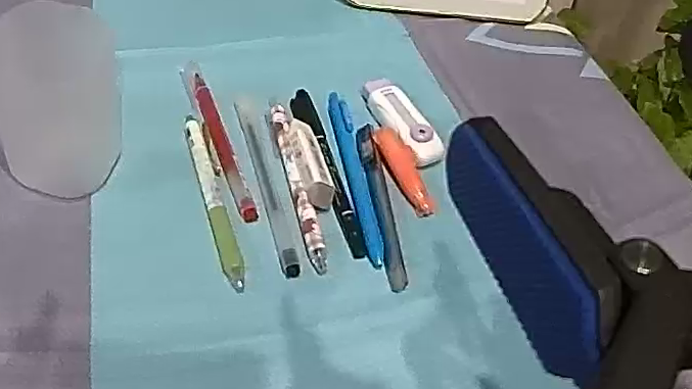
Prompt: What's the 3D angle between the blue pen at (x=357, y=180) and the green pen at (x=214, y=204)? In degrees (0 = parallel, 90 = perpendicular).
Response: 11°

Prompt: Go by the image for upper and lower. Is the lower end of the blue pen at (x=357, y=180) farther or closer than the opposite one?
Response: closer

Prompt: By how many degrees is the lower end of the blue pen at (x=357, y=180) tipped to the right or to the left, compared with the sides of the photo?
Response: to the right by 15°

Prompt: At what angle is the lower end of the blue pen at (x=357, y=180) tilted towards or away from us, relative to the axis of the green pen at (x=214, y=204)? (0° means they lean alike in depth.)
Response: towards us by 7°

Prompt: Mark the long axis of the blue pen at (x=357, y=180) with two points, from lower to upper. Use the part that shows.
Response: (x=380, y=267) and (x=332, y=93)

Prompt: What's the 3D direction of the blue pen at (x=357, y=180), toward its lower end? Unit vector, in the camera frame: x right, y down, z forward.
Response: [0.20, 0.76, -0.61]

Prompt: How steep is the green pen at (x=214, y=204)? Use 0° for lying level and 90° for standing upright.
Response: 2°

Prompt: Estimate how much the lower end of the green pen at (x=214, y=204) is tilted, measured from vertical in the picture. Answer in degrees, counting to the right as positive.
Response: 16

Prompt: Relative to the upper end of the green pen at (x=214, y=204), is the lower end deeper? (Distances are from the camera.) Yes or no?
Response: no

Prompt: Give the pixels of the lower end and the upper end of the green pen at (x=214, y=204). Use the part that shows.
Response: (x=240, y=292) and (x=189, y=116)

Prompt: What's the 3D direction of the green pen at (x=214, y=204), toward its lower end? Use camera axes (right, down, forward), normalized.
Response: [0.37, 0.77, -0.52]

